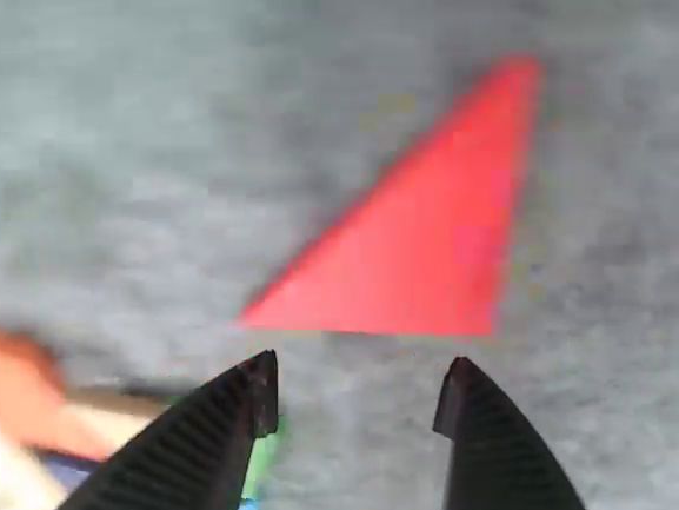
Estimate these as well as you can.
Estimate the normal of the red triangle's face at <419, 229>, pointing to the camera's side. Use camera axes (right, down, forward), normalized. (0.02, 0.52, -0.85)
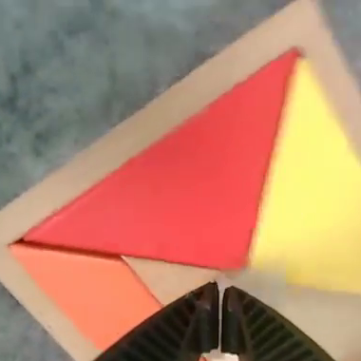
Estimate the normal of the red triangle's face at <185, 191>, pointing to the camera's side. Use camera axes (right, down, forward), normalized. (-0.06, 0.13, -0.99)
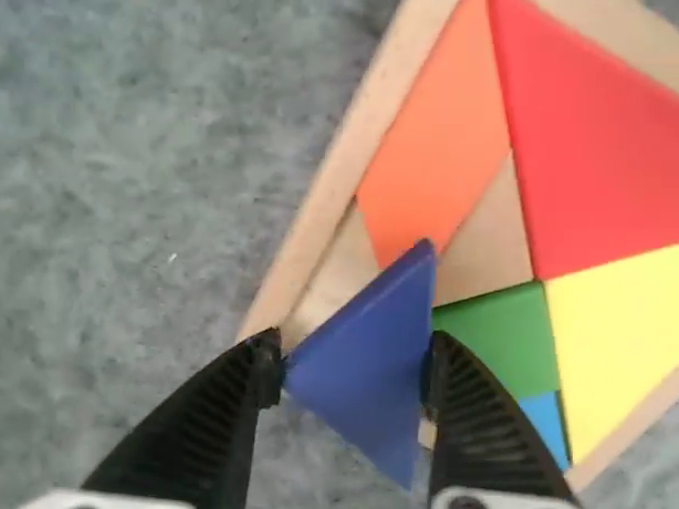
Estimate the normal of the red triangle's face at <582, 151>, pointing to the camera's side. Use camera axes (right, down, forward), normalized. (0.10, 0.44, -0.89)
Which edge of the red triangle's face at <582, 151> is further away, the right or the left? the right edge
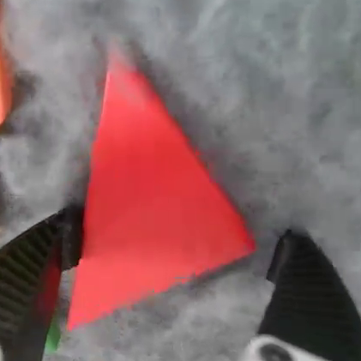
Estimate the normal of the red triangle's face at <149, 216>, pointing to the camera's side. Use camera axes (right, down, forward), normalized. (0.06, 0.53, -0.85)
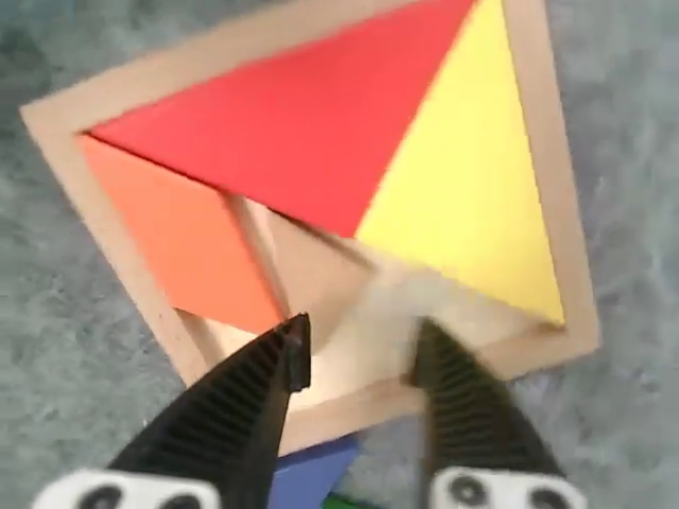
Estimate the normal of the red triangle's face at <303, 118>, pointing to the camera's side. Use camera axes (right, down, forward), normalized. (0.07, 0.34, -0.94)
